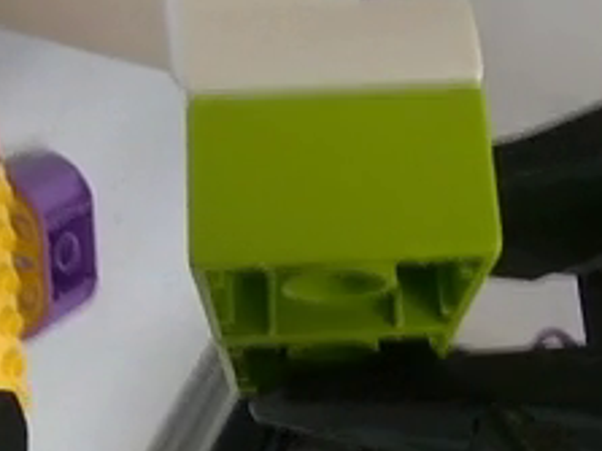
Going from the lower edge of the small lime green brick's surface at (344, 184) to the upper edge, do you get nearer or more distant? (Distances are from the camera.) more distant
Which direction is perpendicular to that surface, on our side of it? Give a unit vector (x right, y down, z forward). (-0.02, -0.33, -0.94)
